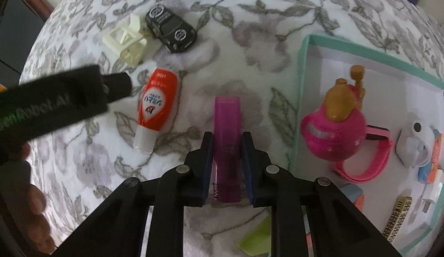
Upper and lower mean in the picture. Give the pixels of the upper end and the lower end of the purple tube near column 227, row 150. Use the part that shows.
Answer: column 227, row 96 and column 226, row 203
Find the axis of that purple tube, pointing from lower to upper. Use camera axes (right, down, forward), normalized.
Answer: (0.02, -1.00, 0.07)
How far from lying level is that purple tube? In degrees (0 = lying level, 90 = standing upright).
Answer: 2 degrees.
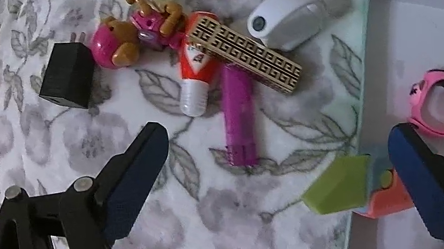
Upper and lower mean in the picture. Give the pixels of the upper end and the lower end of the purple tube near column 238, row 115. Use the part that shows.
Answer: column 234, row 63 and column 243, row 167
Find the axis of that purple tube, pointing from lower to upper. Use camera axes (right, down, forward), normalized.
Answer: (-0.06, -0.99, 0.13)
